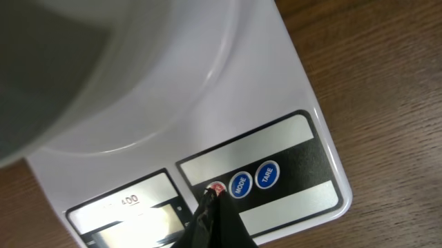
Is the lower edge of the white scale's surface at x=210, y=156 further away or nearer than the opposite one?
further away

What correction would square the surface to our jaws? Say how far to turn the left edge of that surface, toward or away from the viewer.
turn it 5° toward the viewer

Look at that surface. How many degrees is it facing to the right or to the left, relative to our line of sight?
8° to the left

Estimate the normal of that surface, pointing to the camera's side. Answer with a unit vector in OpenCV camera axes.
x=-0.09, y=0.22, z=-0.97

